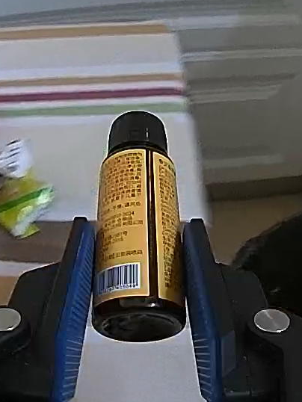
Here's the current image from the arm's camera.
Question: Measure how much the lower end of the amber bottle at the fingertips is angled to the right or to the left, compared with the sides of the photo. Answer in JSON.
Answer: {"direction": "right", "degrees": 1}

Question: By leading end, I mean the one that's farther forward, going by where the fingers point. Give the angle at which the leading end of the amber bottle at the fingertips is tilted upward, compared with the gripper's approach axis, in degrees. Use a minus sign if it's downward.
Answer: 27

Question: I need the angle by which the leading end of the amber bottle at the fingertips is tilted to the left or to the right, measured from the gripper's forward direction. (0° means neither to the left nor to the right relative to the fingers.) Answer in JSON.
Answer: {"direction": "left", "degrees": 1}

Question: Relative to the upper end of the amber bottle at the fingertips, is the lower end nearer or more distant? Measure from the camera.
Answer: Nearer

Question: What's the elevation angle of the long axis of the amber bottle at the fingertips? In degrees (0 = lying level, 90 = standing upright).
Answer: 6°

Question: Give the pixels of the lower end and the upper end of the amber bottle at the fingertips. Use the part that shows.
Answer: (140, 342) and (137, 111)

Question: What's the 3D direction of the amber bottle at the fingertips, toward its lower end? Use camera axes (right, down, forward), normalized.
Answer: [0.03, 0.79, -0.61]

